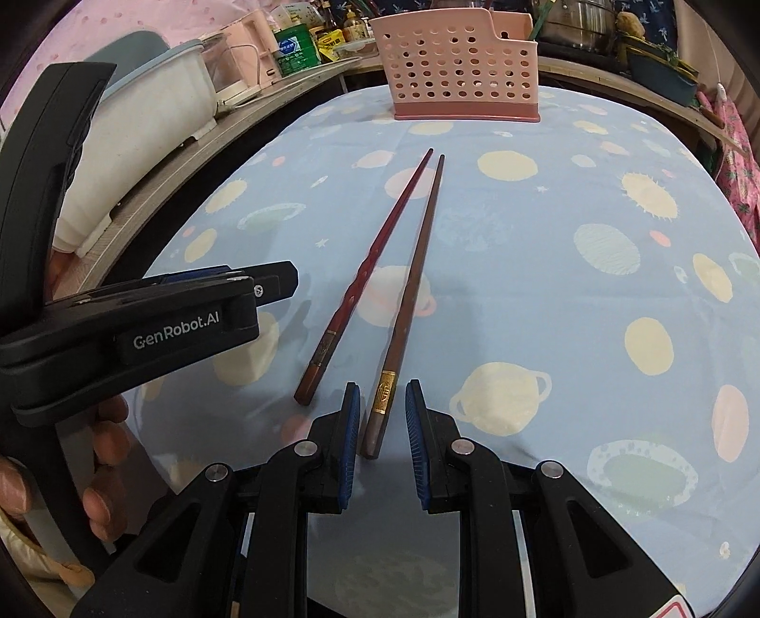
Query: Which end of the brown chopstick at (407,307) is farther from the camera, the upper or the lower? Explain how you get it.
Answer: Ends: upper (442,155); lower (367,458)
Axis, lower to upper (right, down, forward): x=0.25, y=-0.82, z=0.51
Result: the upper end
